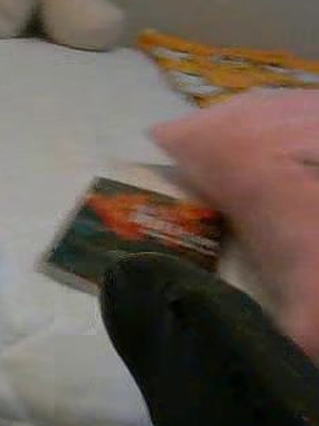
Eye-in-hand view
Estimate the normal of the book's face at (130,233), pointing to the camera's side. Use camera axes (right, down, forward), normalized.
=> (0.30, -0.84, -0.45)
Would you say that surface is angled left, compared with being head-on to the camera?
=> no
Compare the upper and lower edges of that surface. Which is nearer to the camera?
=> lower
